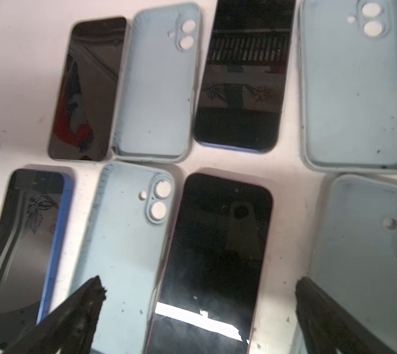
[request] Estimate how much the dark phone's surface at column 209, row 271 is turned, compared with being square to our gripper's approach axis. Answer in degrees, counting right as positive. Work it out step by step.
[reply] Normal (right, down, forward): (-0.21, -0.16, -0.96)
Fingers: (-0.01, -0.46, 0.89)
Result: -16
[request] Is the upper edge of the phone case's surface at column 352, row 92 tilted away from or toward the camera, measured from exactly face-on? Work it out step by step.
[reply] Normal (right, down, forward): (-0.19, -0.19, -0.96)
Result: away from the camera
